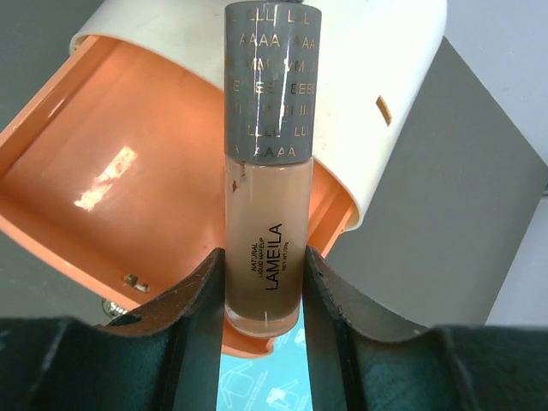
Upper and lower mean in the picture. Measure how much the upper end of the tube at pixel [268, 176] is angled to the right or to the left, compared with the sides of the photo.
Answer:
1° to the right.
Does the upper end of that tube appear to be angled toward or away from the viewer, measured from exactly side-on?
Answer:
Toward the viewer.
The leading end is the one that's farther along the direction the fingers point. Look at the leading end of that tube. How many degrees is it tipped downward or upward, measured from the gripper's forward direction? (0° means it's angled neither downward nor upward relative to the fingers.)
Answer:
57° upward.
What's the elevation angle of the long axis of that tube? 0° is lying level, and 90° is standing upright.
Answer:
16°.
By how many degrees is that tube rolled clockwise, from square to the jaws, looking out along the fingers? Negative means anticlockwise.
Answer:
1
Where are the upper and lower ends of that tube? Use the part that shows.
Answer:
[271, 1] and [265, 337]
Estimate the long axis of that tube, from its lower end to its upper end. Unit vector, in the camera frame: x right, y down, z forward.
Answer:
x=0.02, y=-0.96, z=-0.28
